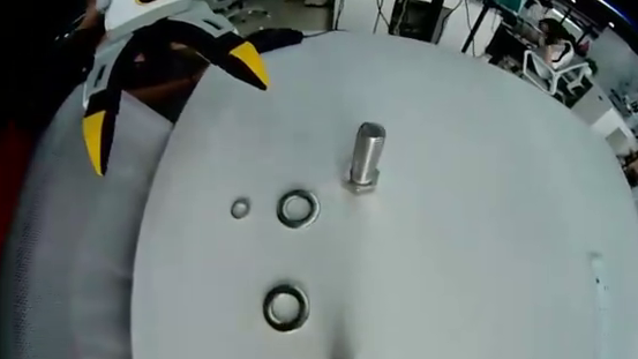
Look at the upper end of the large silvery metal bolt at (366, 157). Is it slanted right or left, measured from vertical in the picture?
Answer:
right
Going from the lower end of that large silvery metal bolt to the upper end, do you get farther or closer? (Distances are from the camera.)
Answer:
closer
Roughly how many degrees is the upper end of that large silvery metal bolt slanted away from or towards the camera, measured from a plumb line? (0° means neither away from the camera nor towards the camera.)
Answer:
2° away
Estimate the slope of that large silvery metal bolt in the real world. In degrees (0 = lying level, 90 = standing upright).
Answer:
87°
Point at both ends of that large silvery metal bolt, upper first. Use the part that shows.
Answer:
(372, 122) and (360, 193)
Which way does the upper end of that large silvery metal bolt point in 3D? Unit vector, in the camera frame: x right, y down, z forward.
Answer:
[-0.06, -0.60, -0.80]
